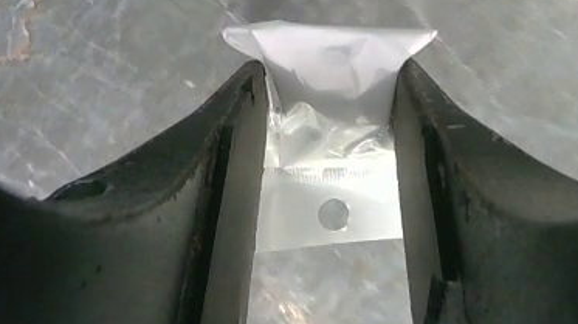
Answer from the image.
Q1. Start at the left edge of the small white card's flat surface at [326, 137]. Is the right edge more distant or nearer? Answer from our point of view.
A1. More distant

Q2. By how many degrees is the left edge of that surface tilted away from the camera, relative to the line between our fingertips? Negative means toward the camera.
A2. -8

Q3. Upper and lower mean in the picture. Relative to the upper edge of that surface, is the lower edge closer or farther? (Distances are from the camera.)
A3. Farther

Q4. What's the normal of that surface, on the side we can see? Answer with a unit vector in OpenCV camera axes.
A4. x=0.08, y=0.64, z=-0.77

